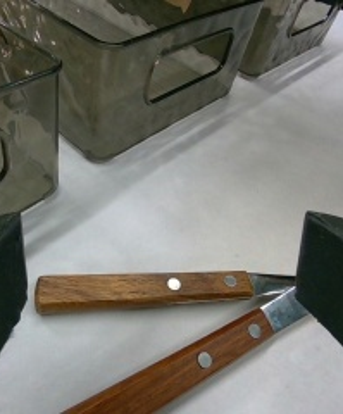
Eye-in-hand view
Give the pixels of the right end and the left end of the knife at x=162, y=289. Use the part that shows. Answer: x=294, y=281 and x=35, y=296
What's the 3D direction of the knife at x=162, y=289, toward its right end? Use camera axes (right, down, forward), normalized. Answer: (0.97, -0.02, 0.25)
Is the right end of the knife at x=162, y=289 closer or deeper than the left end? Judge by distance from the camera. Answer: deeper
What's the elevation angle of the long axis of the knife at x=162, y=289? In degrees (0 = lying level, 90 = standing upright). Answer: 2 degrees
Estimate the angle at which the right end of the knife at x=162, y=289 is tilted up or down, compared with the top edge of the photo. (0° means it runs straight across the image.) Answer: 3 degrees up
